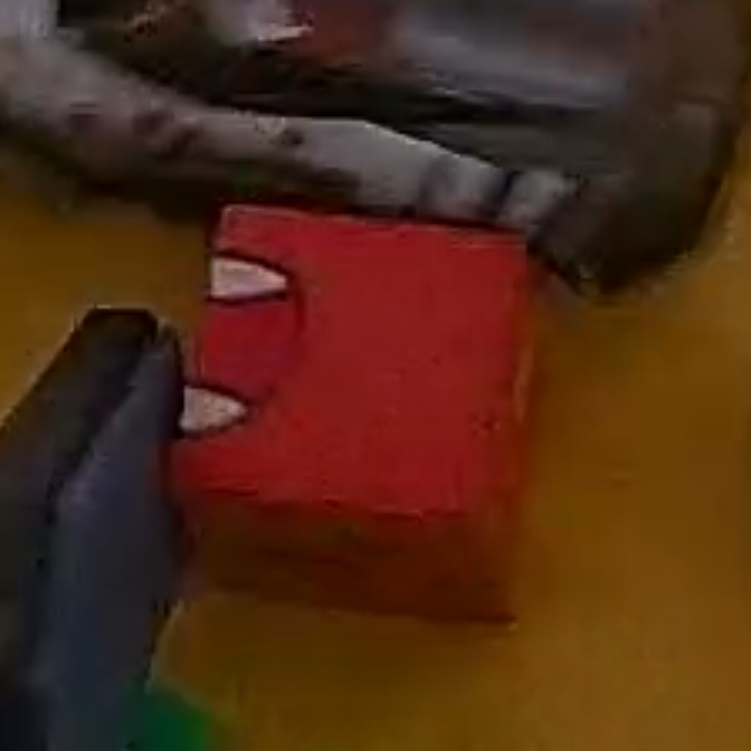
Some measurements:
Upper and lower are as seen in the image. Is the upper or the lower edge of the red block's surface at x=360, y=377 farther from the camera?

the upper edge

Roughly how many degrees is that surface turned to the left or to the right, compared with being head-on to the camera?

8 deg to the left

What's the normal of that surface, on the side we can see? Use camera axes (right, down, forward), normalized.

(-0.11, -0.39, -0.91)

